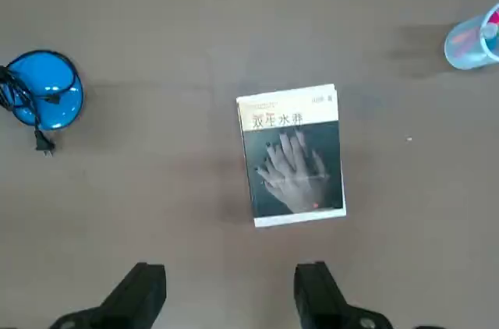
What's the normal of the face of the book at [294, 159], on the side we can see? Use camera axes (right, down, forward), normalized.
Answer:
[-0.06, 0.15, -0.99]
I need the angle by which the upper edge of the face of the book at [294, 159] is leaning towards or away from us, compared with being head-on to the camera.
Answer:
8° towards us.
